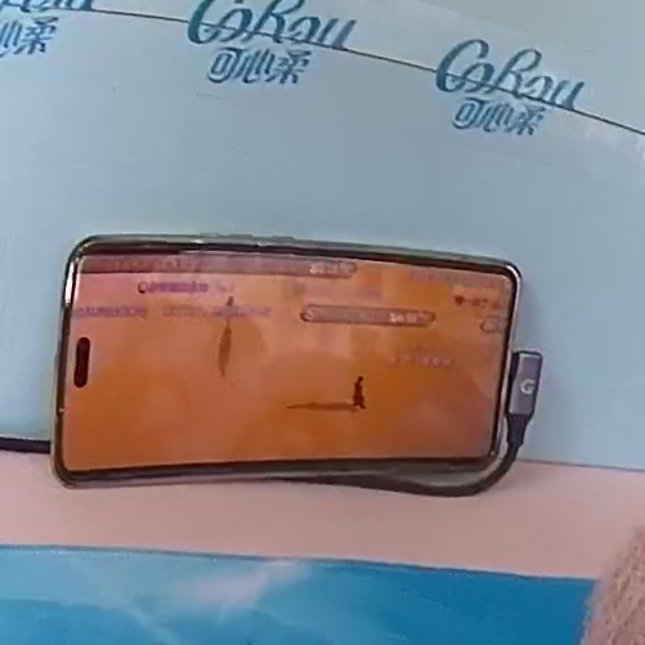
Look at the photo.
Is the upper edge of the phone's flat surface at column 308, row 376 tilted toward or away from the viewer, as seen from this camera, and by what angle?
Toward the viewer by 4 degrees.
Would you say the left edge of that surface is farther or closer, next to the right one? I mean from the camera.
Closer.
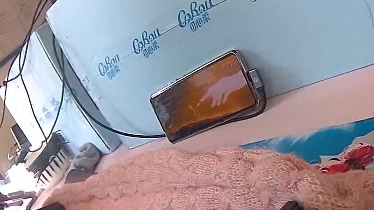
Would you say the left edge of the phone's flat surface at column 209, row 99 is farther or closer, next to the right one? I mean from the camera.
Farther.
